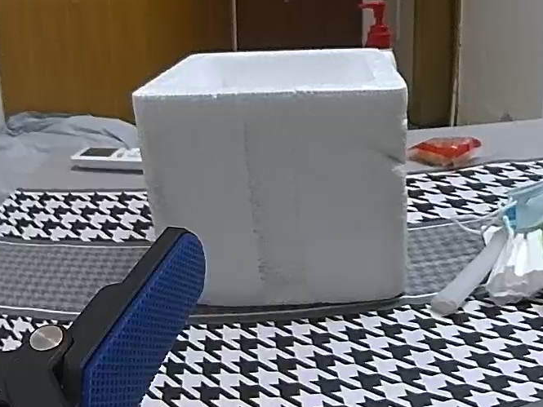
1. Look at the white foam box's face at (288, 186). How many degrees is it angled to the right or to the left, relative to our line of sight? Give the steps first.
Normal (right, down, forward): (-0.06, 0.43, -0.90)
Result: to the left by 2 degrees
